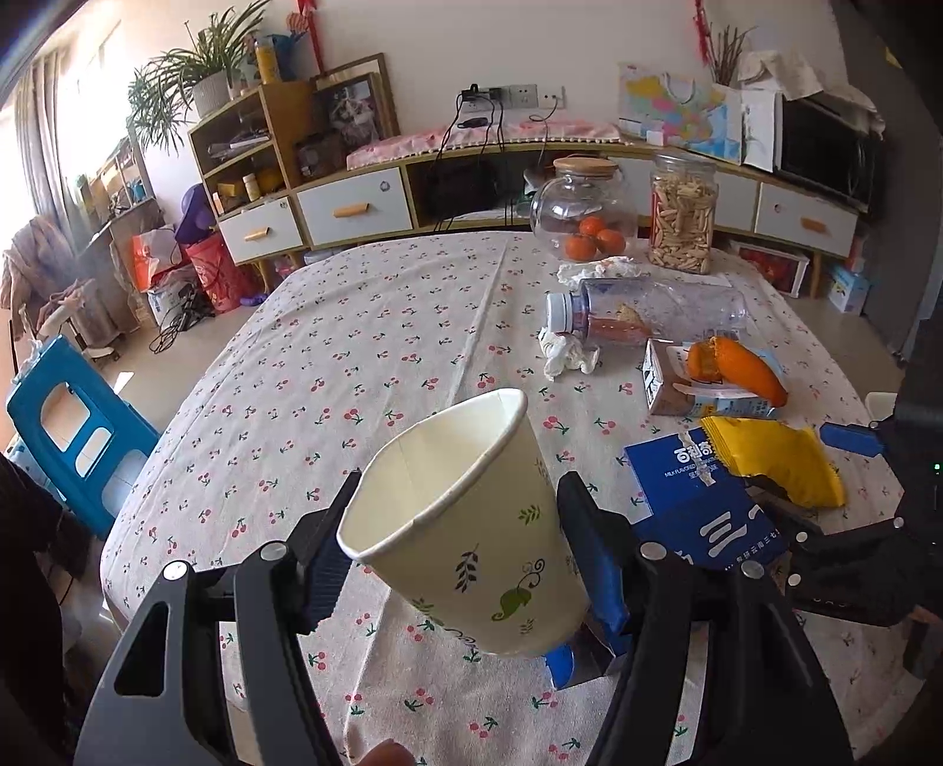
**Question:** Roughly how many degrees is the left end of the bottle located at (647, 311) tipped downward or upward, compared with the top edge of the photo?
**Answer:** 0°

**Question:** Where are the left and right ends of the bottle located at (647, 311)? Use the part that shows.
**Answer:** (545, 313) and (747, 314)

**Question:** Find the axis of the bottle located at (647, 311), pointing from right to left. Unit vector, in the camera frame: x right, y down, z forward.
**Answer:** [-0.99, 0.04, 0.16]

